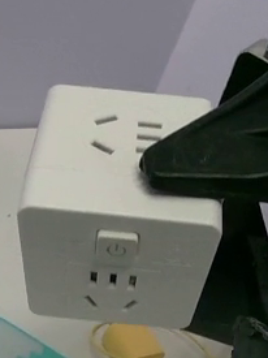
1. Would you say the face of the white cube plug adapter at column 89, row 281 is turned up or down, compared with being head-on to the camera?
down
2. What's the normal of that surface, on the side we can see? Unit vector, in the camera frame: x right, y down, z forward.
(-0.07, 0.66, -0.75)
